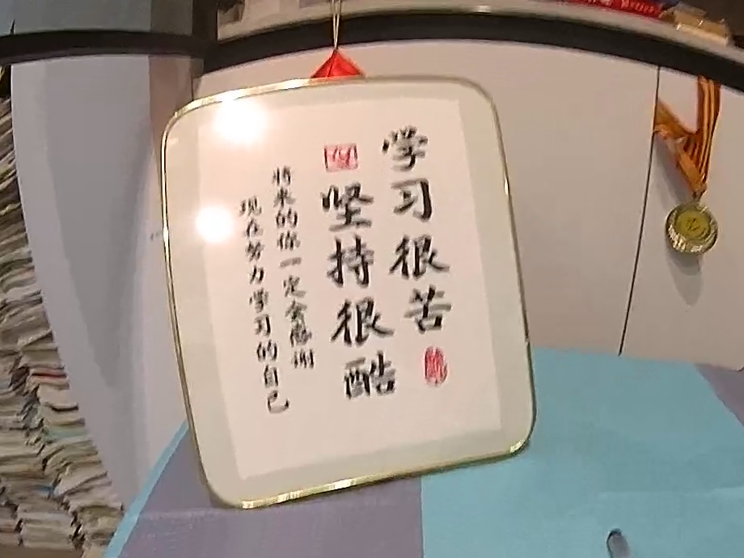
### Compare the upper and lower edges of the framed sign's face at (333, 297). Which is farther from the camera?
the upper edge

